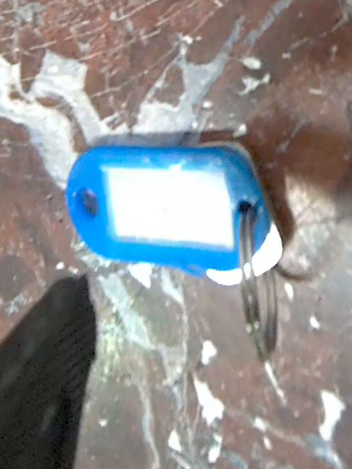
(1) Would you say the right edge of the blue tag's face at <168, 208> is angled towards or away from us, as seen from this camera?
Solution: Towards.
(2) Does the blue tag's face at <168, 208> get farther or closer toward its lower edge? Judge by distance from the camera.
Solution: Farther.
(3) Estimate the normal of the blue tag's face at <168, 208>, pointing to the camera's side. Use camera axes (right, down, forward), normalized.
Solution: [-0.58, 0.42, -0.70]
